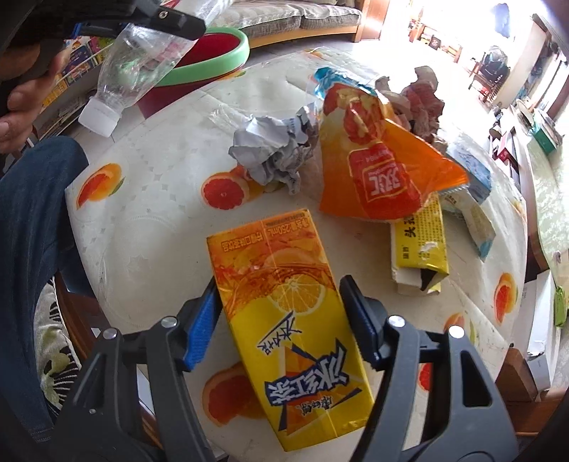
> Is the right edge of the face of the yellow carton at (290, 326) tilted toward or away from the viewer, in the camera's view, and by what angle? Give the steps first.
Normal (right, down, forward): (-0.06, -0.40, -0.91)
Result: 2° toward
